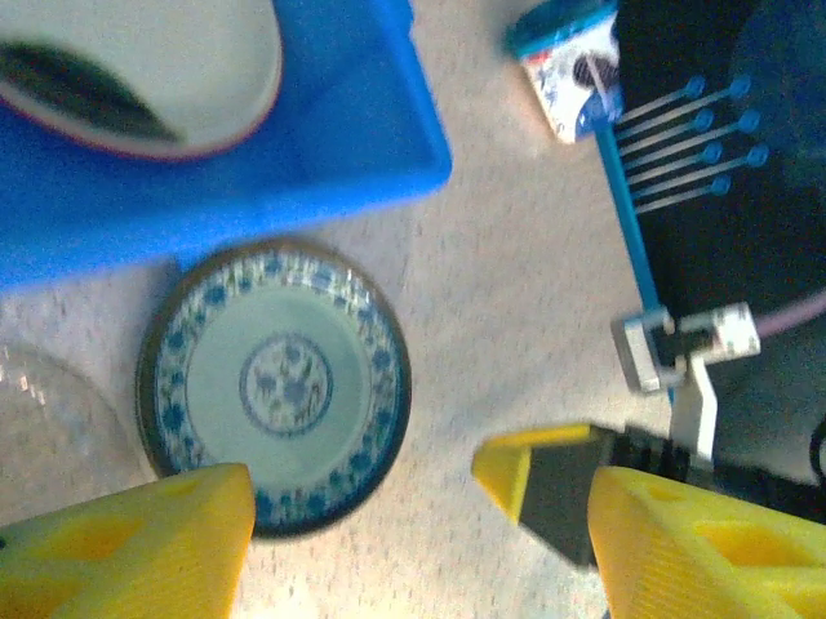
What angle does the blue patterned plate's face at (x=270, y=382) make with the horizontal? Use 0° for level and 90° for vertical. 1 deg
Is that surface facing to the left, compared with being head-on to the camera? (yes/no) no
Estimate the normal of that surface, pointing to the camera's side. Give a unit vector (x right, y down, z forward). (0.65, -0.15, -0.74)
